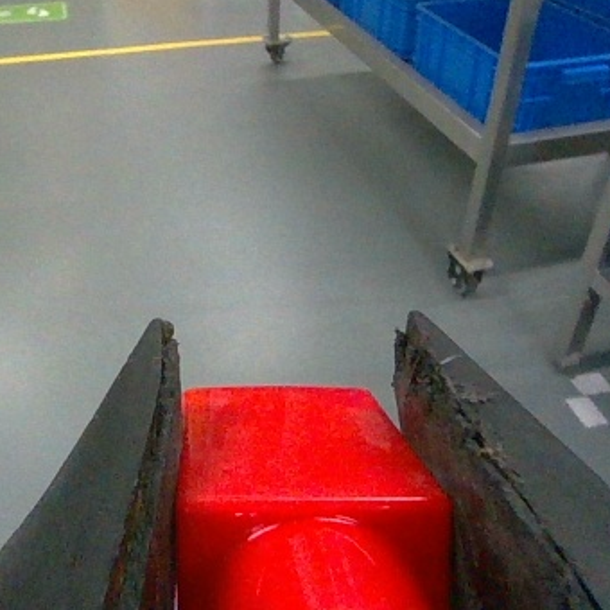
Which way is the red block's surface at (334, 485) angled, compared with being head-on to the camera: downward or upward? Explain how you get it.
Normal (right, down, forward): x=0.10, y=-0.87, z=-0.49
Result: upward
